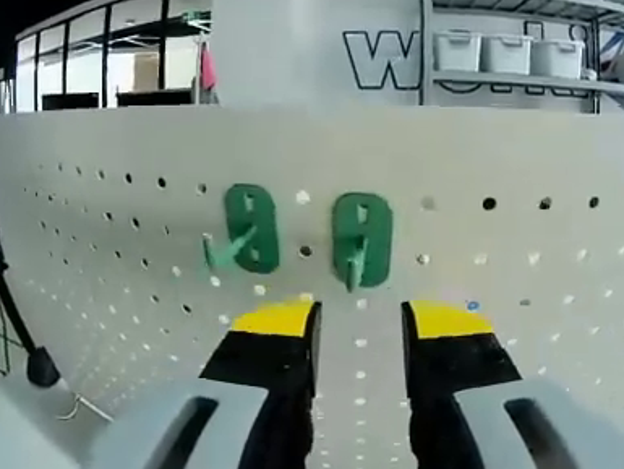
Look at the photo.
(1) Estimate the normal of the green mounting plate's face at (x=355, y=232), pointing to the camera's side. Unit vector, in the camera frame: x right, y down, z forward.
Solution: x=-0.26, y=0.41, z=-0.87
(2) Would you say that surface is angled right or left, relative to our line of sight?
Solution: Left
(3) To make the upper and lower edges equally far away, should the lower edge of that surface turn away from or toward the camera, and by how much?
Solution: Turn it 24° toward the camera
